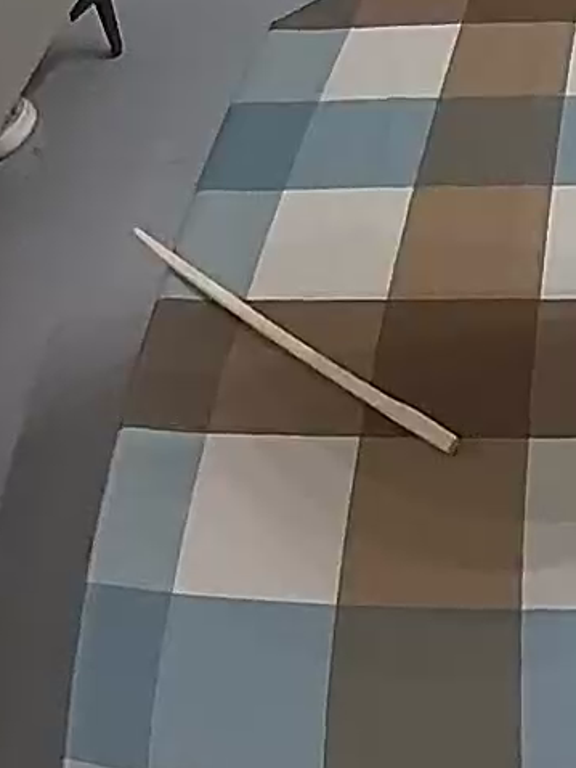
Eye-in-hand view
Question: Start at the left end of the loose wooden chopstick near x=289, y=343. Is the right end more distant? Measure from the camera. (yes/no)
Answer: no

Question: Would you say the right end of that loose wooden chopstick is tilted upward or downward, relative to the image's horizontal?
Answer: down

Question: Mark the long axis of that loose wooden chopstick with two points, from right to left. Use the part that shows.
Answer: x=454, y=447 and x=130, y=231

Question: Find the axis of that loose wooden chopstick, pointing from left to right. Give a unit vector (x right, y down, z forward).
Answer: [0.68, 0.43, -0.59]

